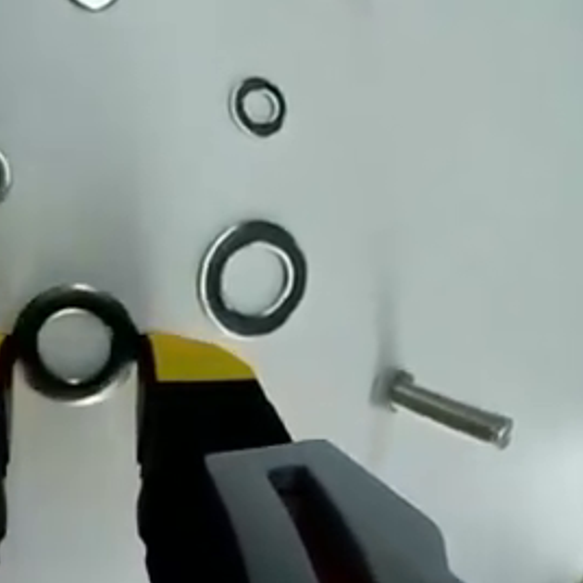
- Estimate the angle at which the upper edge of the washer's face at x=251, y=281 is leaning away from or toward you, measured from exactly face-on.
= 6° toward me
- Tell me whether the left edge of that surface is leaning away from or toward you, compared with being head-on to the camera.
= Toward me
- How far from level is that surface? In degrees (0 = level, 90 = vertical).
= 0°
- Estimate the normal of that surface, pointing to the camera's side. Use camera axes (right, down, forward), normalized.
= [0.46, 0.11, -0.88]
